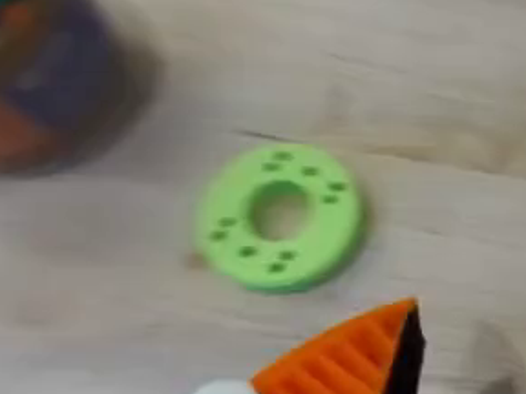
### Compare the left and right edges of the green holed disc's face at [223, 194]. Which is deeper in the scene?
Left

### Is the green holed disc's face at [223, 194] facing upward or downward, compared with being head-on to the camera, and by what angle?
Up by 25 degrees

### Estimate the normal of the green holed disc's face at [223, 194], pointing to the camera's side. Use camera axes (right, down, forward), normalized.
[-0.29, -0.40, -0.87]

